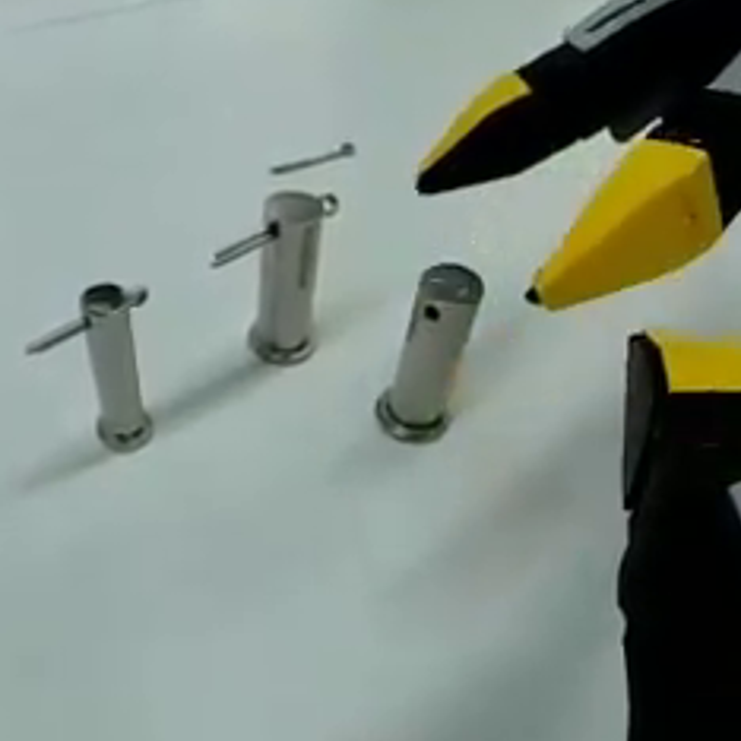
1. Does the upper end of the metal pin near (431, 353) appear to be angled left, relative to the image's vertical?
nope
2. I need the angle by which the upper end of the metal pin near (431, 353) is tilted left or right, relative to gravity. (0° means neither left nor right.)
1° left
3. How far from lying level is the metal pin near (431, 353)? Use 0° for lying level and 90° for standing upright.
89°
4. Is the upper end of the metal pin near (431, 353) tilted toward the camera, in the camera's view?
yep
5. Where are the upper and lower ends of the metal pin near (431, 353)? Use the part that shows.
(455, 265) and (405, 440)
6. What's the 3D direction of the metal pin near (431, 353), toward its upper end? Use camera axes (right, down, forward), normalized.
(0.12, -0.65, -0.75)
